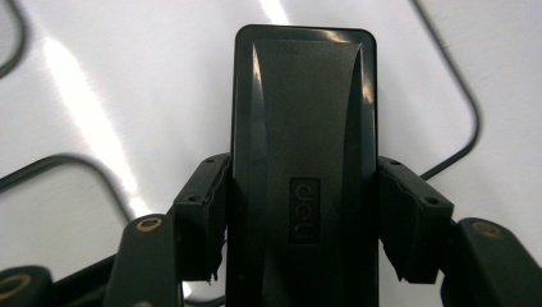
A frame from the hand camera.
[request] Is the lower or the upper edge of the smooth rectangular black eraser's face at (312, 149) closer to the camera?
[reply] The lower edge
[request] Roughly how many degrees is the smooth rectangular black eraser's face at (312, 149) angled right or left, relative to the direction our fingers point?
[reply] 1 degree left
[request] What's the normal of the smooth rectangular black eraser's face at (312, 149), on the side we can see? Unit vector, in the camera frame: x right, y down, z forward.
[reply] (0.00, -0.14, -0.99)
